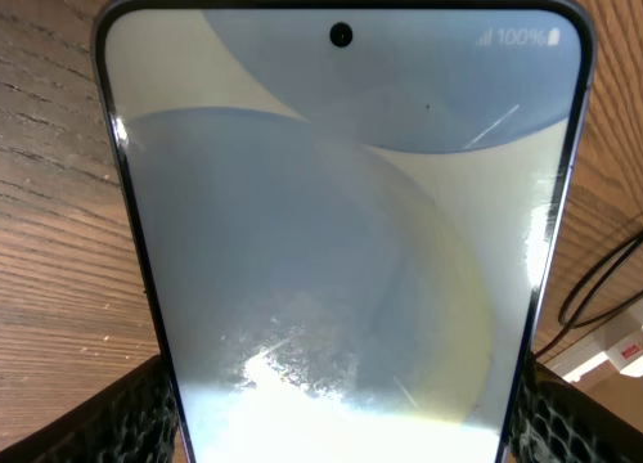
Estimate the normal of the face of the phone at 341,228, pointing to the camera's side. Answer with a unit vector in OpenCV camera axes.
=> (-0.10, 0.41, -0.91)
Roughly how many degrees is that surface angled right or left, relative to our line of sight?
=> 3° left.
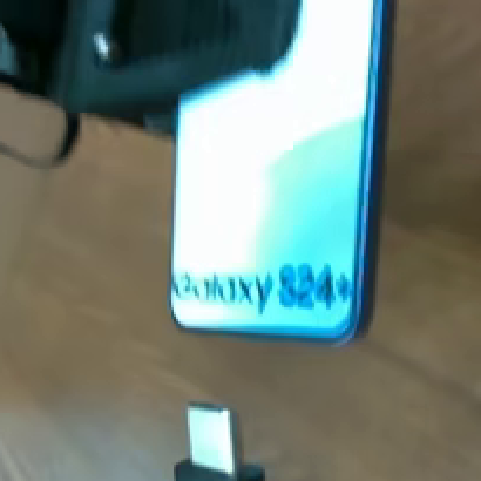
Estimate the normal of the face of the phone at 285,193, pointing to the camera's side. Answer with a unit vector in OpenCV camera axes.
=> (-0.70, -0.12, -0.70)
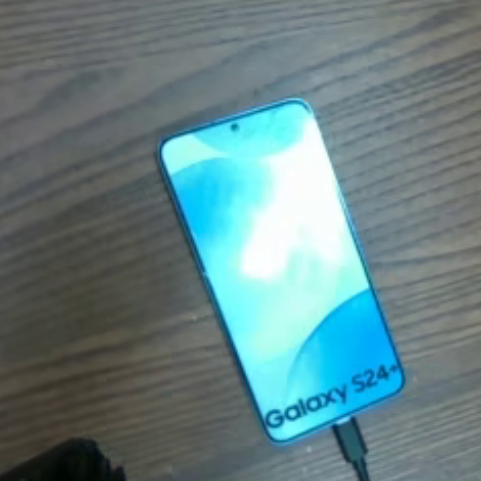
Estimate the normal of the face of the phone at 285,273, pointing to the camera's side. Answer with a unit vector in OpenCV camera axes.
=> (0.01, 0.02, -1.00)
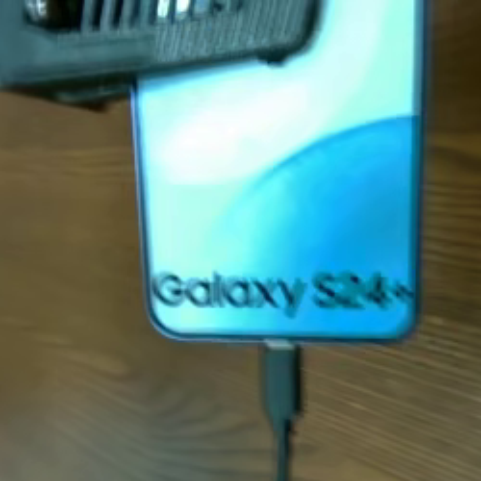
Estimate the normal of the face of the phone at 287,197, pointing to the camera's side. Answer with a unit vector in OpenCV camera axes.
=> (-0.26, 0.08, -0.96)
